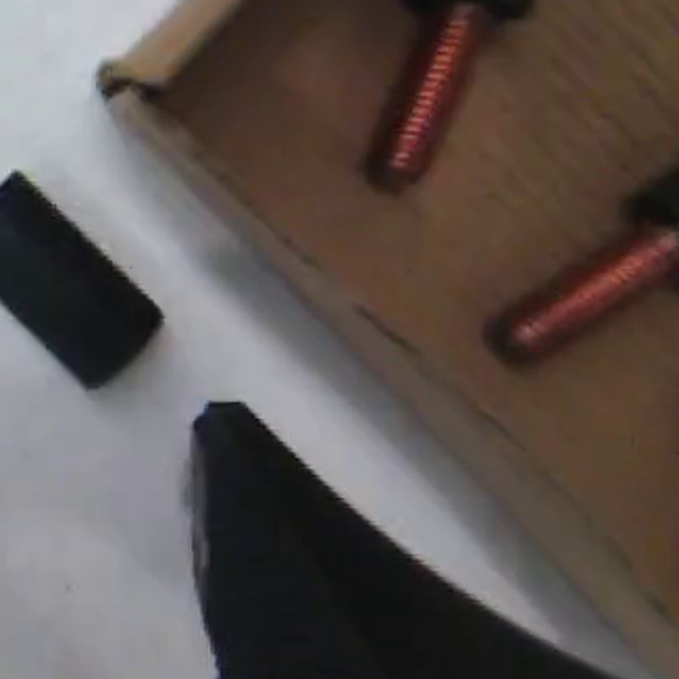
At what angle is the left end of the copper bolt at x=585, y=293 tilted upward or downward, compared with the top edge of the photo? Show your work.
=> Ends: left x=499, y=354; right x=677, y=229
Result: 35° down
